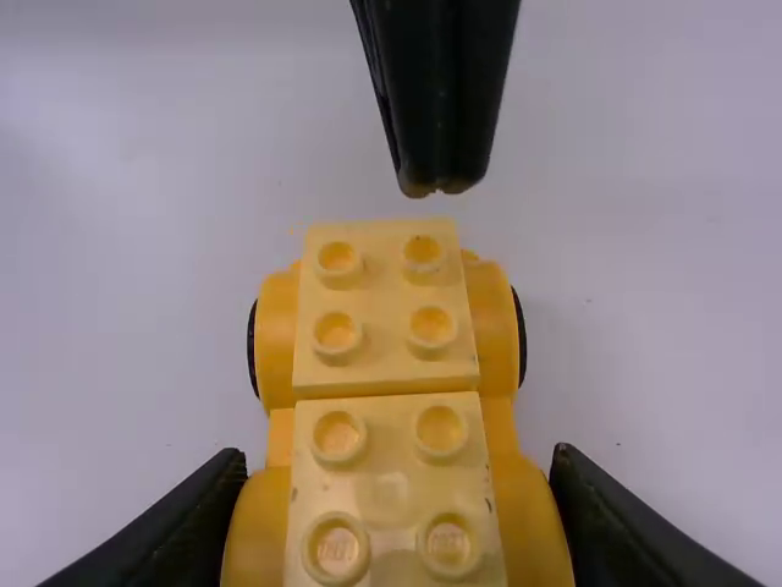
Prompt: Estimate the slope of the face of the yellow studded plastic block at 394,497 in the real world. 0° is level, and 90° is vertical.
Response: 3 deg

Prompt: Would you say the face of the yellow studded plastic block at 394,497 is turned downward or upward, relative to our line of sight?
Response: upward

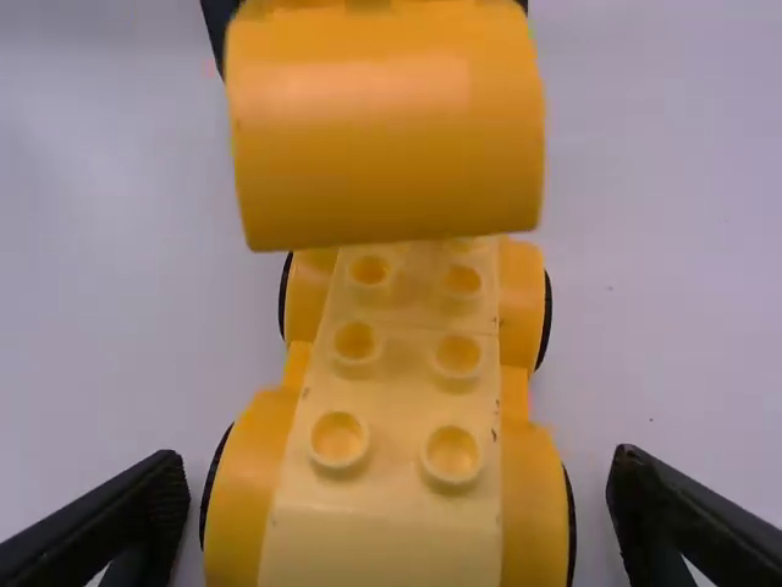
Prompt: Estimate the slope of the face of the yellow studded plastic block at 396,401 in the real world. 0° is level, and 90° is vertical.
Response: 3 deg

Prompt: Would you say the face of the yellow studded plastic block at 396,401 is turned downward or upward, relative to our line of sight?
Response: upward

